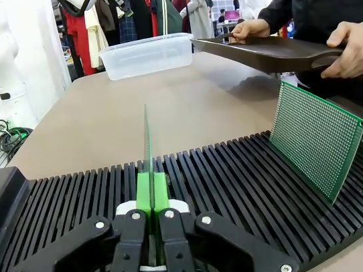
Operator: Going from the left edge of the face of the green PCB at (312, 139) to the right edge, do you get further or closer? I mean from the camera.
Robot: closer
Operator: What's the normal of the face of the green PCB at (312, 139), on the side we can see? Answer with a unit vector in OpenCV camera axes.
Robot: [-0.97, 0.01, -0.24]
